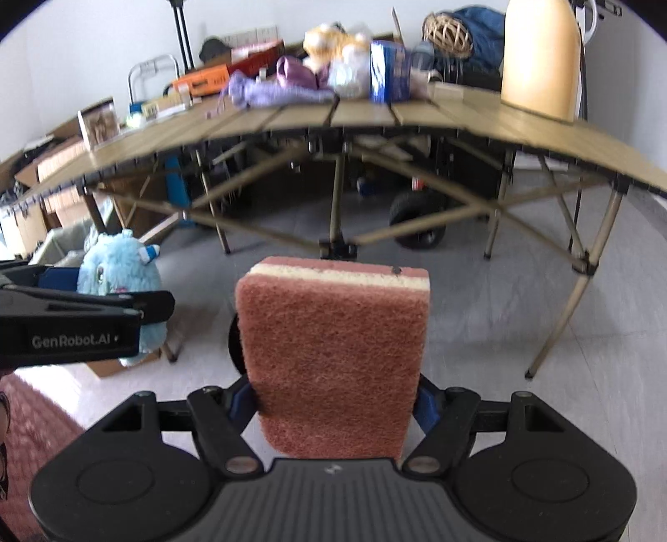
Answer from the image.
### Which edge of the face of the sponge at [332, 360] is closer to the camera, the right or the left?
Right.

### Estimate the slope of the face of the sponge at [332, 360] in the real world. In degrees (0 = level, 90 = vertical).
66°.

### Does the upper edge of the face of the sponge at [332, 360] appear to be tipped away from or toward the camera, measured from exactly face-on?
Toward.

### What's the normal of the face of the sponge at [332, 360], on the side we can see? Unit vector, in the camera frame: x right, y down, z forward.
(-0.15, 0.26, -0.95)

